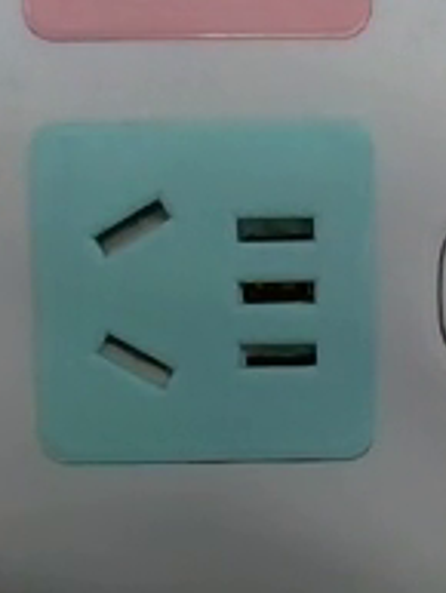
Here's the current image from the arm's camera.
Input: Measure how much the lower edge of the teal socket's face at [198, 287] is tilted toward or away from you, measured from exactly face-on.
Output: 3° away from me
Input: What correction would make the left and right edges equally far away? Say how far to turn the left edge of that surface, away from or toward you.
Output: Turn it 7° toward me
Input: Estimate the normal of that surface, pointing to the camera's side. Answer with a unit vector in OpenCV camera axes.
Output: x=-0.10, y=0.05, z=-0.99
